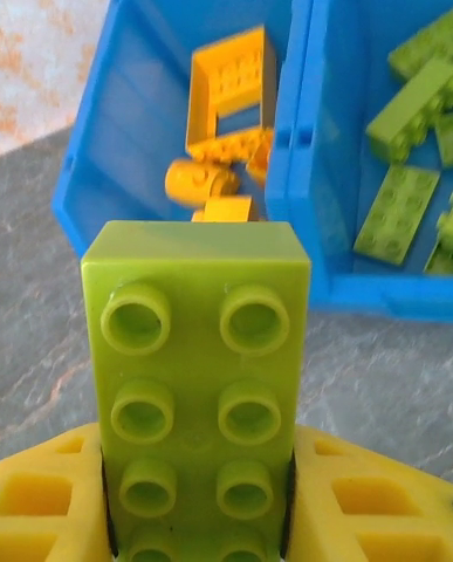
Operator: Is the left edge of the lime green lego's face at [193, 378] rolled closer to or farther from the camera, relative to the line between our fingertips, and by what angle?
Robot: farther by 1 deg
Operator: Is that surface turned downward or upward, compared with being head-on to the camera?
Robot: down
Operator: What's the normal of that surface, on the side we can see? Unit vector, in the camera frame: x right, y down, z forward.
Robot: x=0.02, y=0.34, z=-0.94
